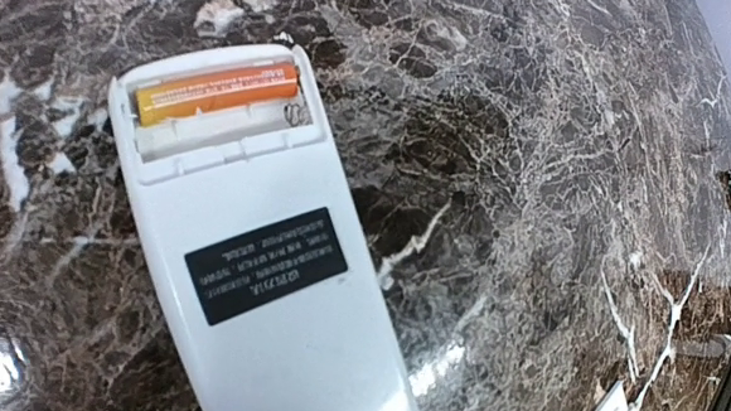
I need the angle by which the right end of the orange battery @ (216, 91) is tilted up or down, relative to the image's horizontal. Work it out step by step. Ends: right (297, 81); left (137, 107)
Result: 9° up
